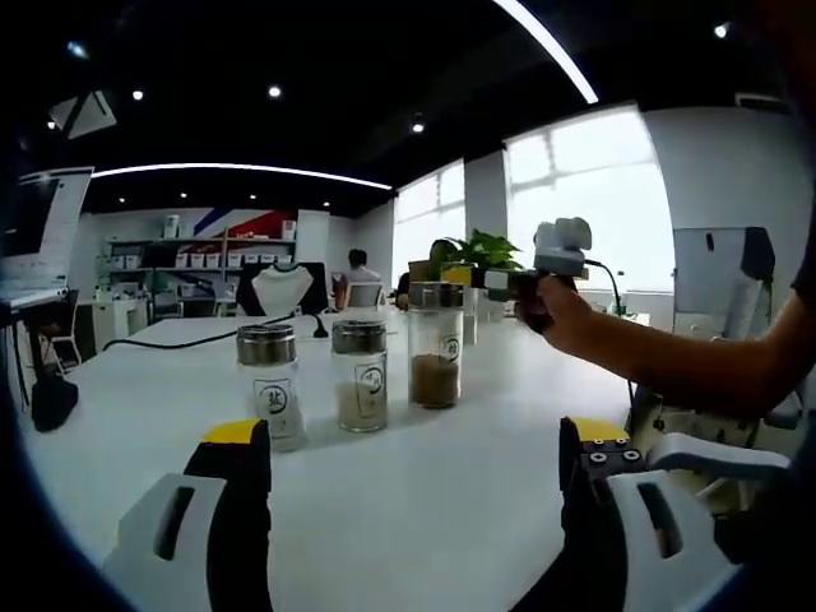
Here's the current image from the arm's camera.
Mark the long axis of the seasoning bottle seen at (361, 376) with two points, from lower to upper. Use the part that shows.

(362, 431) and (361, 320)

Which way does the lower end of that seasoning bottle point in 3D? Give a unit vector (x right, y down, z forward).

x=-0.03, y=1.00, z=0.00

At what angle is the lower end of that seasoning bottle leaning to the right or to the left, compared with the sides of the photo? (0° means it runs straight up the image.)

0 degrees.

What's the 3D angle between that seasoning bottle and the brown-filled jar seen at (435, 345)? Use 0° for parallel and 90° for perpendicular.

5 degrees.

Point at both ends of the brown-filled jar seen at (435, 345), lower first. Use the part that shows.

(435, 407) and (434, 282)

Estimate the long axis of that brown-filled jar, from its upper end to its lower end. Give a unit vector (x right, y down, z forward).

x=0.03, y=1.00, z=0.07

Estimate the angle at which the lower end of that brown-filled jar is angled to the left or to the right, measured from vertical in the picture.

To the right by 1 degree.

